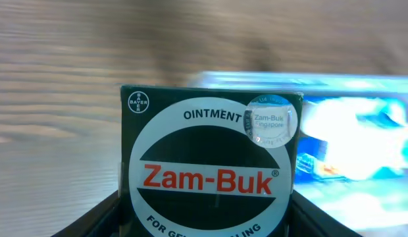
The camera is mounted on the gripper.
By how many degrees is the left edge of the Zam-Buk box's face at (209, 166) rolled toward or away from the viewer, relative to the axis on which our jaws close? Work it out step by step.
Normal (right, down, forward): (-0.04, 0.06, -1.00)
Line between the fingertips: (1.00, 0.01, 0.02)
Result: 3 degrees away
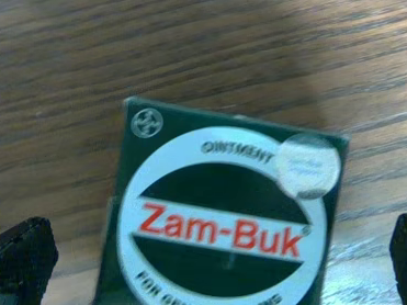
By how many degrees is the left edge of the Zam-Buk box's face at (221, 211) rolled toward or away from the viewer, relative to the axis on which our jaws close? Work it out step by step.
Normal (right, down, forward): (-0.02, 0.07, -1.00)
Line between the fingertips: (1.00, 0.01, -0.03)
Result: 1 degree toward
